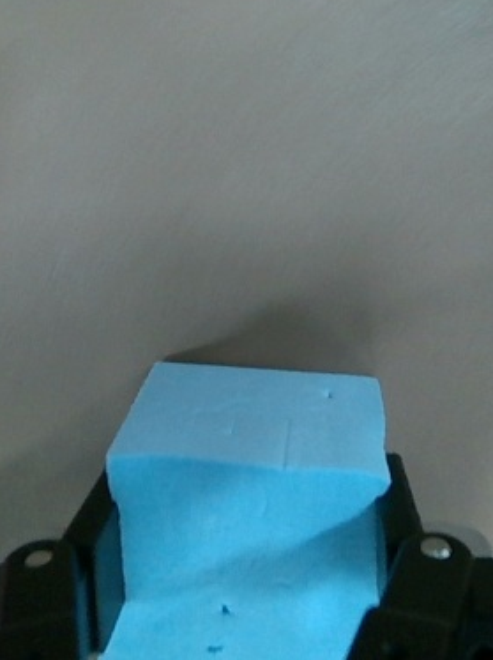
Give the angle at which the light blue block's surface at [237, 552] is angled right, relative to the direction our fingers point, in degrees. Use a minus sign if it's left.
-1
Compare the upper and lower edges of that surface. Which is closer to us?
The upper edge
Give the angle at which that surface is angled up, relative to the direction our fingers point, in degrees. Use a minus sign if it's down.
0
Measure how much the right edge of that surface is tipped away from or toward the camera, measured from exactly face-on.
6 deg toward the camera
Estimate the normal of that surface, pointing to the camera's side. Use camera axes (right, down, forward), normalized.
(-0.09, 0.25, -0.96)
